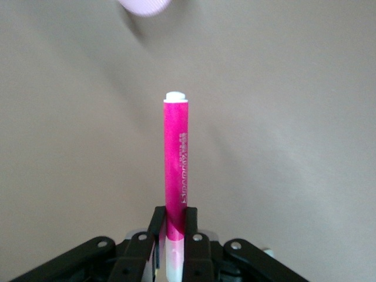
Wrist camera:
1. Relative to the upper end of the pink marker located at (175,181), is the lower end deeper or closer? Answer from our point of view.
deeper
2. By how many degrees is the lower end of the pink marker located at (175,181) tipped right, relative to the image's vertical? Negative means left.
-1
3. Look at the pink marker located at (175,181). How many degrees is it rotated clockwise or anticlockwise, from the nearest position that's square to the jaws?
clockwise by 3 deg
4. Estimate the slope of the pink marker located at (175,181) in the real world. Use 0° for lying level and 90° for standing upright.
3 deg
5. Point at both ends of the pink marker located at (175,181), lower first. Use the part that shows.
(174,281) and (176,91)
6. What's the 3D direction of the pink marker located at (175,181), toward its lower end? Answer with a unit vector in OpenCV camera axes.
(-0.02, 0.96, 0.27)
